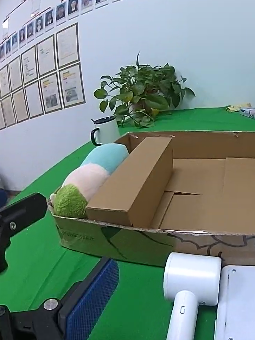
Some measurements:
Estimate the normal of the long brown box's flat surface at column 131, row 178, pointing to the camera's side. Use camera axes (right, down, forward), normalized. x=-0.12, y=-0.88, z=-0.46
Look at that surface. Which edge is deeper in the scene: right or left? Left
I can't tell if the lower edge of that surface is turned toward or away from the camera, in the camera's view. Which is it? Toward
